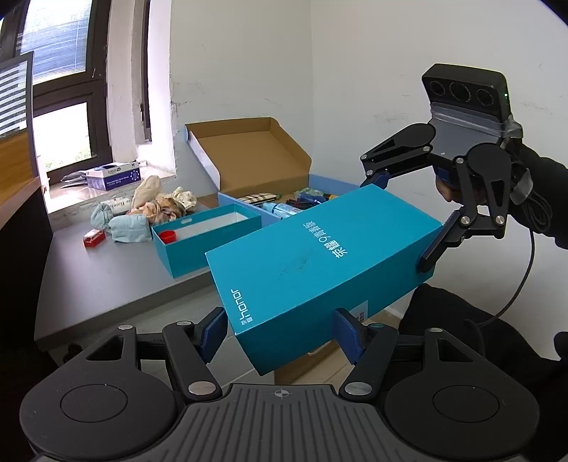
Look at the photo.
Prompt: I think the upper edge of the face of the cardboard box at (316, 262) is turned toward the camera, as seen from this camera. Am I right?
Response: no

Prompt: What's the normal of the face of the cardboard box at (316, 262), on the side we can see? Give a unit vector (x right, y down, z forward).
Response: x=-0.17, y=-0.77, z=-0.61

